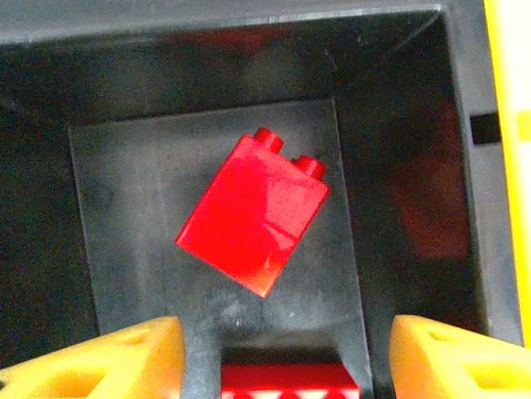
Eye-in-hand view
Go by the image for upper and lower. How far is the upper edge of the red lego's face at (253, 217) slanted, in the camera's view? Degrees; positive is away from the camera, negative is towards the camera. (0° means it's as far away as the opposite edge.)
-4
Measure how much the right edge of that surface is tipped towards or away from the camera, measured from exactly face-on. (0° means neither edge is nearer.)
4 degrees away
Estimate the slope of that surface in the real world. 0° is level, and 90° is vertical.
2 degrees
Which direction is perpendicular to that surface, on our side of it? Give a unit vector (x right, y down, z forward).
x=0.09, y=0.02, z=-1.00
